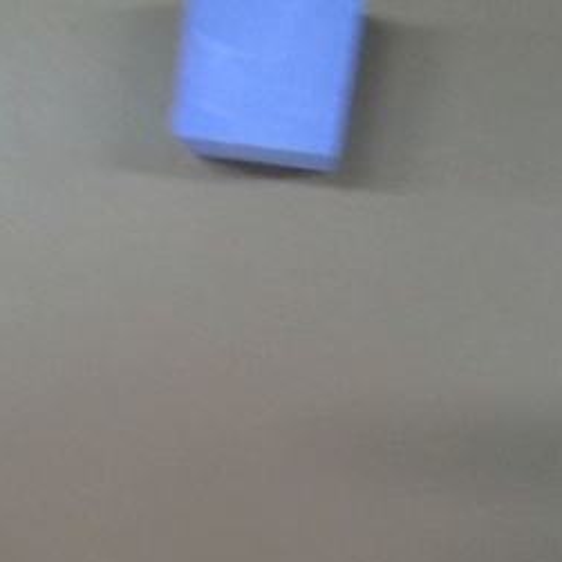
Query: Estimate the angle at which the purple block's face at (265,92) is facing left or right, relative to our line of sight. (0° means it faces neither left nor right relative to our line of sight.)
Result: 2° left
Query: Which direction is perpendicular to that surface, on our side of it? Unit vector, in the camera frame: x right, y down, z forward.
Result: (-0.01, 0.05, -1.00)
